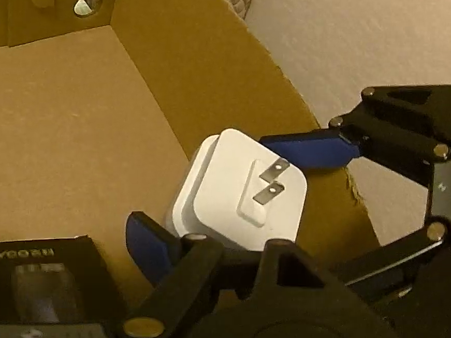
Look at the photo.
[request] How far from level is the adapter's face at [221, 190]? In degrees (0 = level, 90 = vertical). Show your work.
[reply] Normal (right, down, forward): (0.43, -0.46, -0.78)
Up: (0.45, -0.45, -0.77)
Result: 2 degrees
